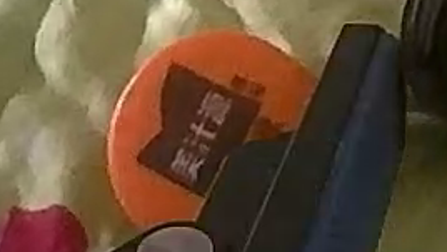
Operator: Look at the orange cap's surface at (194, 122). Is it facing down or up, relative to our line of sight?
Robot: Up.
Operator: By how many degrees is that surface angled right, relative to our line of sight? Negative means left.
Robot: -24
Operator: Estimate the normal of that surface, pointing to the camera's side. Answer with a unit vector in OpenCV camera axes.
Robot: x=-0.36, y=-0.26, z=-0.89
